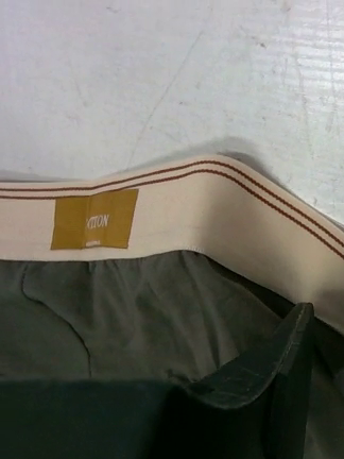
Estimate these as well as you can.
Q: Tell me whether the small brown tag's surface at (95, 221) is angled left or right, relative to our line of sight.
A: Left.
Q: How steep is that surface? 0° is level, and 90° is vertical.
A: 9 degrees.
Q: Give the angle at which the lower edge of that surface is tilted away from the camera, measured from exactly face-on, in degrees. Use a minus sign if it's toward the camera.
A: 12
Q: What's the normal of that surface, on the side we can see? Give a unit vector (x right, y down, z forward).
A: x=-0.61, y=0.15, z=-0.77
